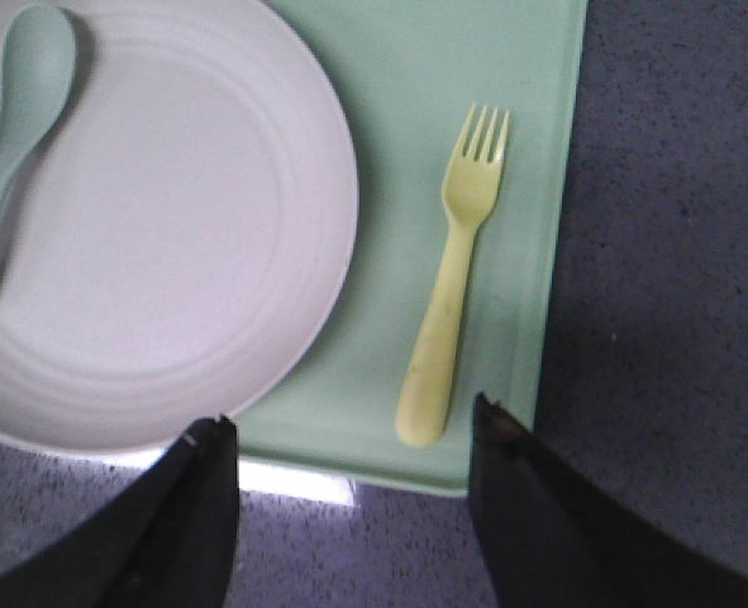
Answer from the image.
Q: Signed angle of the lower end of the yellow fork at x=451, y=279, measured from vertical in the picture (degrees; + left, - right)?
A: 12
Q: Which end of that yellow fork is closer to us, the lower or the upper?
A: lower
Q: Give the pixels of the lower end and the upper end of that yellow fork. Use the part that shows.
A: x=416, y=446 and x=488, y=106
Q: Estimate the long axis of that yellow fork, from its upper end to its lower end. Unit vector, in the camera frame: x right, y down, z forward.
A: [-0.22, 0.97, -0.09]
